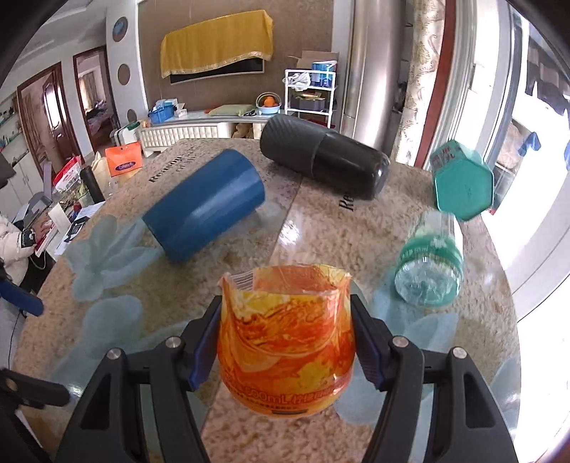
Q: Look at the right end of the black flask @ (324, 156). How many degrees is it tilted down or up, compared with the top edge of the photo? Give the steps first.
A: Ends: right (383, 187); left (262, 130)
Result: down by 25 deg
